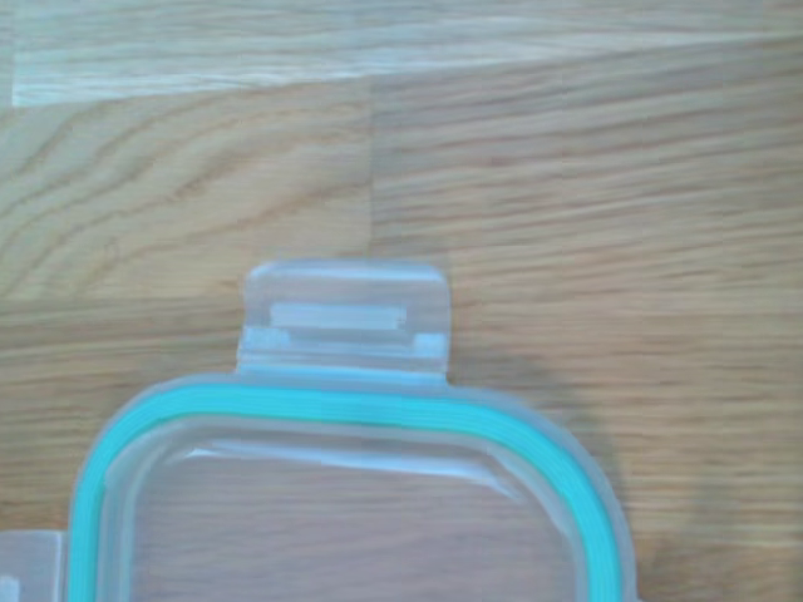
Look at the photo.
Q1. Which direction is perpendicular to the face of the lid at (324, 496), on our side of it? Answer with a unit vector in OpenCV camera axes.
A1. x=-0.25, y=-0.07, z=-0.96

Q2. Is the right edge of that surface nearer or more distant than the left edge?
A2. Nearer.

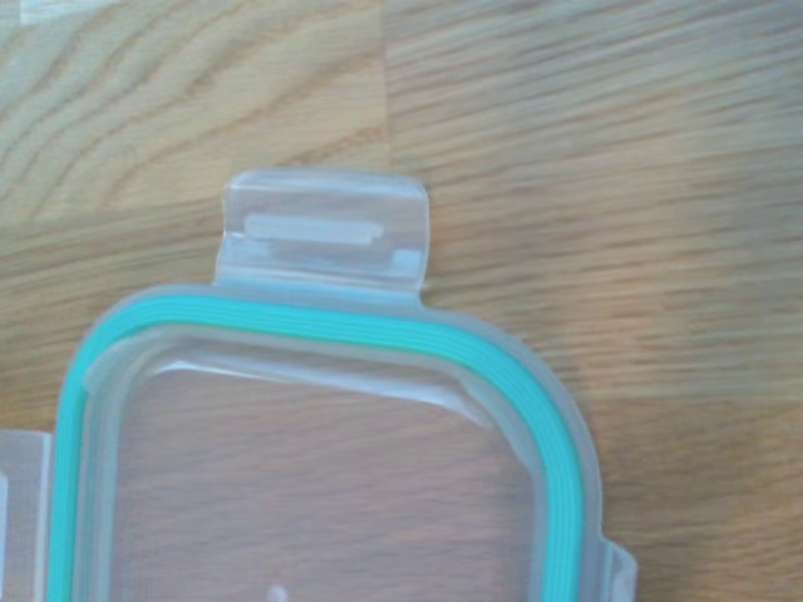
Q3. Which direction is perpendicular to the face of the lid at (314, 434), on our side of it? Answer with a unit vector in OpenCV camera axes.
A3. x=-0.35, y=0.02, z=-0.93

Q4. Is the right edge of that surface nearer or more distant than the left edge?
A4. Nearer.

